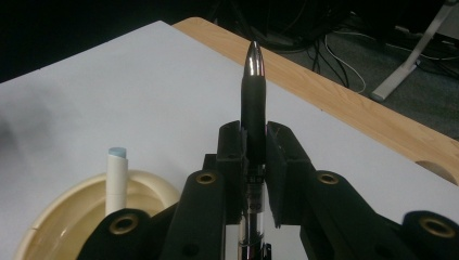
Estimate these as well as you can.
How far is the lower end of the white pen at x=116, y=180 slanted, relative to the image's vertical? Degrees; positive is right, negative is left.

-2

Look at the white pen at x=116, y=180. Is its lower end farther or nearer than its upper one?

Farther.

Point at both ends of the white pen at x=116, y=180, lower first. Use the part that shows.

x=115, y=214 and x=117, y=147

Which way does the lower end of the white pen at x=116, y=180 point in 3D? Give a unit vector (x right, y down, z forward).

x=-0.12, y=0.98, z=0.18

